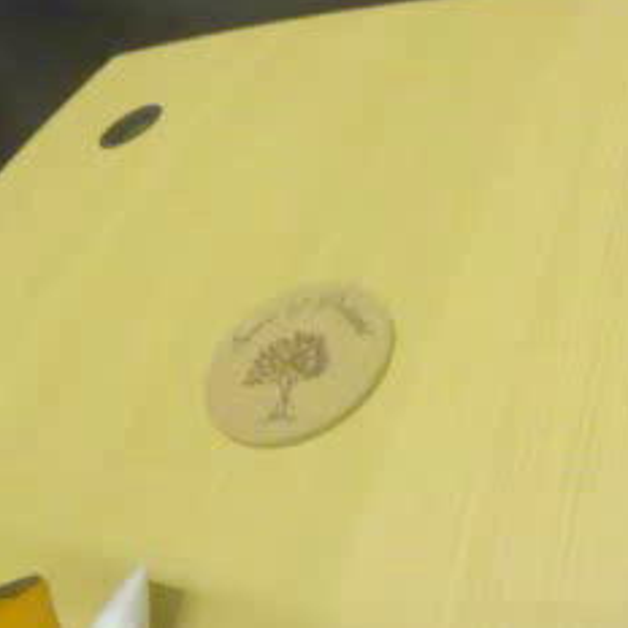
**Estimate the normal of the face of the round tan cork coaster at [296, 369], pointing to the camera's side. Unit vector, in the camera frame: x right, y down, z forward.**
(-0.35, -0.70, -0.63)

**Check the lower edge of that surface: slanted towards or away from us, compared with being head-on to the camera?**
towards us

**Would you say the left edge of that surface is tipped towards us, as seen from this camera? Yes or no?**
no

